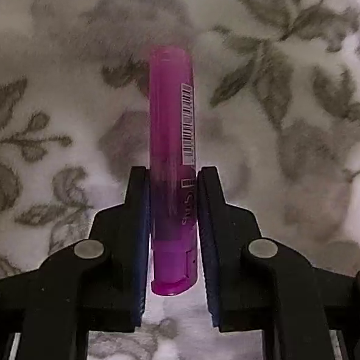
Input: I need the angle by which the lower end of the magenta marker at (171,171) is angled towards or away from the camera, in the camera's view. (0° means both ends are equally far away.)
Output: Away from the camera by 2 deg.
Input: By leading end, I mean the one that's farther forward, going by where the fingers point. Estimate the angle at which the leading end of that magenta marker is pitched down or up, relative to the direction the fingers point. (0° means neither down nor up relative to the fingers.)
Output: Up by 63 deg.
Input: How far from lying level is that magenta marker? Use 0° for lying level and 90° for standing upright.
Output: 1 deg.
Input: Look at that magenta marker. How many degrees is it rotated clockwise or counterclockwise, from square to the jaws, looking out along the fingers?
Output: Counterclockwise by 1 deg.
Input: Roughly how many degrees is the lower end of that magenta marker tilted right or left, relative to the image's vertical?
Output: 0 deg.
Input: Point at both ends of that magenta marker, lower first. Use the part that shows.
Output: (172,296) and (171,46)
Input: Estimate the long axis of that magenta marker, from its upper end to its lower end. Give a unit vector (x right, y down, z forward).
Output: (0.01, 1.00, 0.05)
